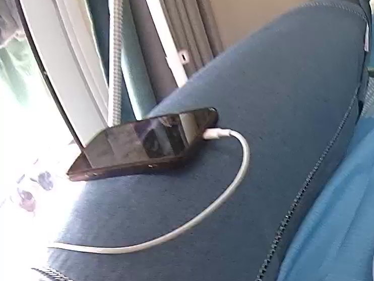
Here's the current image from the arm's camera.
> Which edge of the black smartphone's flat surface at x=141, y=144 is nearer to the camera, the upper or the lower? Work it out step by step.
Normal (right, down, forward): x=-0.38, y=-0.80, z=-0.46
Result: The lower edge
